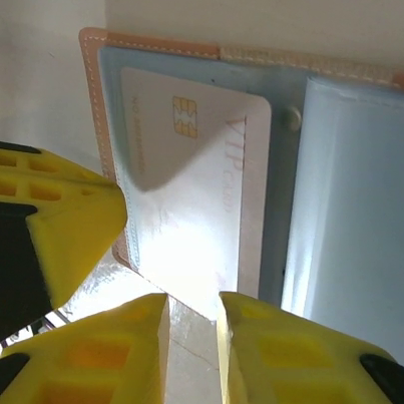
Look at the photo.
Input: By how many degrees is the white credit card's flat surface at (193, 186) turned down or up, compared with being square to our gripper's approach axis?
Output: down by 6 degrees
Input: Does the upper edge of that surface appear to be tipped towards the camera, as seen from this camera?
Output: yep
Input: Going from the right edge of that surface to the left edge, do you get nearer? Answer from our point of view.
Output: nope
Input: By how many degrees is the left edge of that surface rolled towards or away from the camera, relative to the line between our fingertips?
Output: away from the camera by 42 degrees
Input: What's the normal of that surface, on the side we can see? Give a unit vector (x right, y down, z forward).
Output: [-0.65, 0.45, -0.61]
